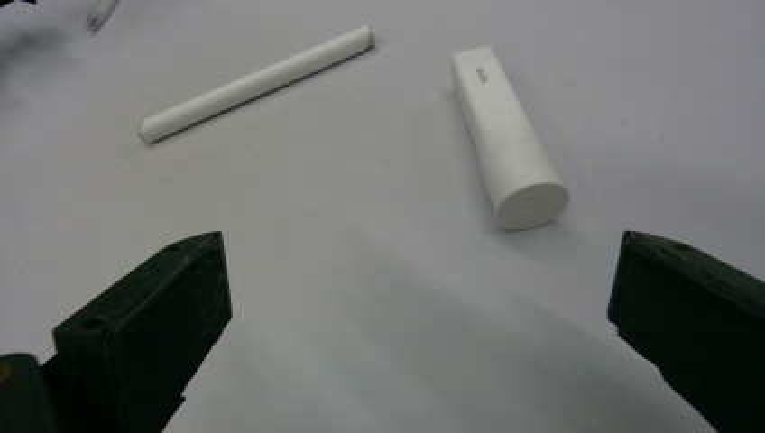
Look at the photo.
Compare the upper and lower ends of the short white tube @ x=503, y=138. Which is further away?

Upper.

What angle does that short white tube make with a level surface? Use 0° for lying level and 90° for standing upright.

0°.

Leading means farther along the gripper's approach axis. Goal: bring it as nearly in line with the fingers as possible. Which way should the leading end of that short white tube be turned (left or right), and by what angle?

Turn it right by 6°.

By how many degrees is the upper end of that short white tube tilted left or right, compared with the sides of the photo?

Left by 23°.

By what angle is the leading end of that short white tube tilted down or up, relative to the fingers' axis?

Up by 36°.

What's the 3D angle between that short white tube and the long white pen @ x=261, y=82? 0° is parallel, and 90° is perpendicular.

75°.

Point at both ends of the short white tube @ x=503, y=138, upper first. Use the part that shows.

x=466, y=48 and x=540, y=227

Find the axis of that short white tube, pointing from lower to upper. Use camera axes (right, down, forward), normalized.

[-0.09, -0.79, 0.60]

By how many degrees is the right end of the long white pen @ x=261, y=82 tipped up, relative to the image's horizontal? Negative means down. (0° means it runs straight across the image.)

23

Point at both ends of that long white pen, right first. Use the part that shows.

x=374, y=35 and x=140, y=134

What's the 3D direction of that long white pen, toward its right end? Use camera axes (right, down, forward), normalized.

[0.91, -0.41, 0.05]

